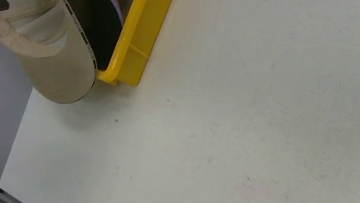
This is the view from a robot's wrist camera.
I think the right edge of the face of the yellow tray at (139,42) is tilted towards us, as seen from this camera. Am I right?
No.
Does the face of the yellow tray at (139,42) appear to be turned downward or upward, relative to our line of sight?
Downward.
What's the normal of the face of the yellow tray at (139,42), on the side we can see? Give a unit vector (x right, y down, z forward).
(0.78, 0.31, -0.54)
